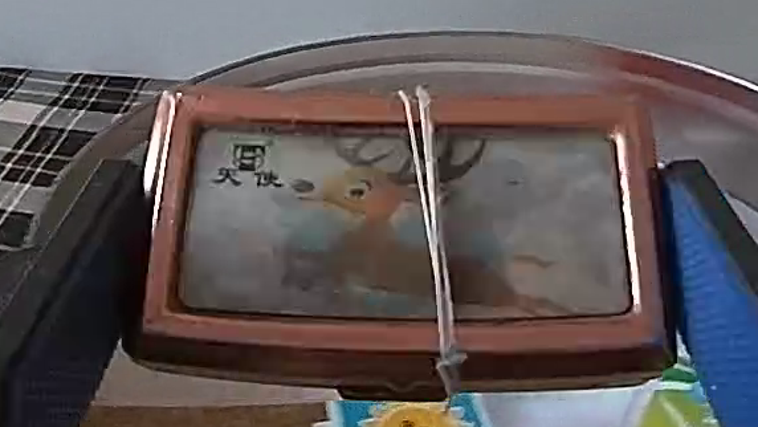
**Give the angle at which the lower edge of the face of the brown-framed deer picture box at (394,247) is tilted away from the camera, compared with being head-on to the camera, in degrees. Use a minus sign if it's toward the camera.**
-21

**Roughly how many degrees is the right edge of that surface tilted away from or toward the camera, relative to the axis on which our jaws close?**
Toward the camera by 1 deg

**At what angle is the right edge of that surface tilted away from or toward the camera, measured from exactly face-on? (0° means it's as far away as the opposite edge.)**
0 deg

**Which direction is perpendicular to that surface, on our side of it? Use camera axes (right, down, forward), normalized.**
(-0.02, -0.40, -0.92)

